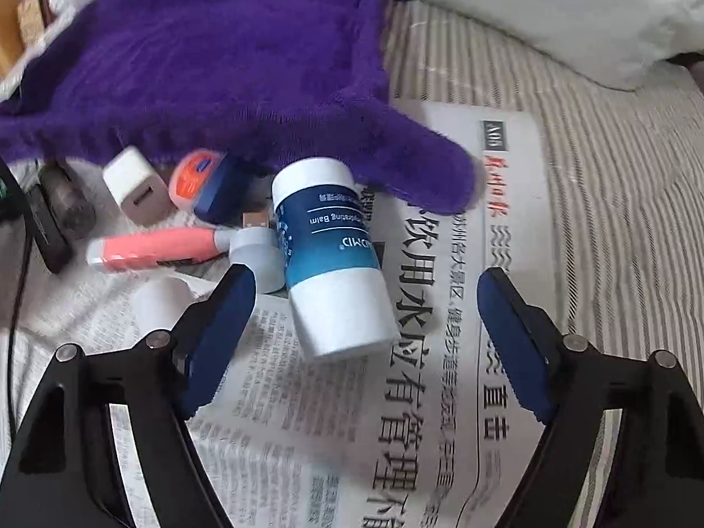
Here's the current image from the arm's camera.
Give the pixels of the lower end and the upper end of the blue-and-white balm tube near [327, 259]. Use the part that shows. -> [353, 358] and [304, 159]
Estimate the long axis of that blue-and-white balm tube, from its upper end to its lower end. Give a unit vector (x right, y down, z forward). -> [0.25, 0.90, -0.35]
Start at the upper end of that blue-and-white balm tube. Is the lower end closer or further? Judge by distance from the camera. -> Closer
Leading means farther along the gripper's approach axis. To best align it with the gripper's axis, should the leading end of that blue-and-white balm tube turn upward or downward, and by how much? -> Turn it down by 40°
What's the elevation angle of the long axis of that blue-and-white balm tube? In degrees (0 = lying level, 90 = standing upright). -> 0°
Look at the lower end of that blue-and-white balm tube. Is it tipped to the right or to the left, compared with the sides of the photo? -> Right
